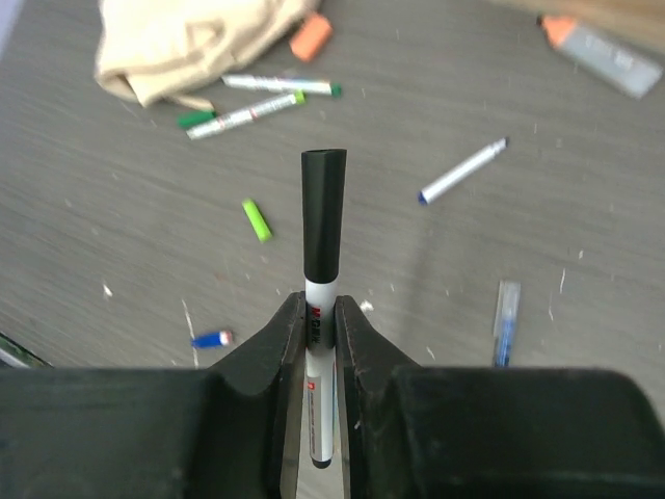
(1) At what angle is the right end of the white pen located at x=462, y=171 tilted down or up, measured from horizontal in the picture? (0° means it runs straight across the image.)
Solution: 34° up.
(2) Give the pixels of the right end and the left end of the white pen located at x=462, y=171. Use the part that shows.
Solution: x=509, y=139 and x=418, y=201
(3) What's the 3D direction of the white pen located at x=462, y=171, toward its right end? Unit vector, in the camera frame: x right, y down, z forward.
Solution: x=0.82, y=-0.56, z=-0.11
